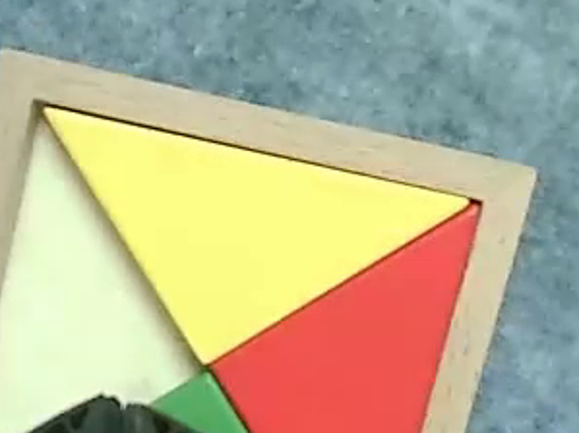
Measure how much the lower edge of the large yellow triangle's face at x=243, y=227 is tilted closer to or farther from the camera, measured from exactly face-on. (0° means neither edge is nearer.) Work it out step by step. Normal (right, down, forward): (0.04, 0.02, -1.00)
Result: 2° farther from the camera.
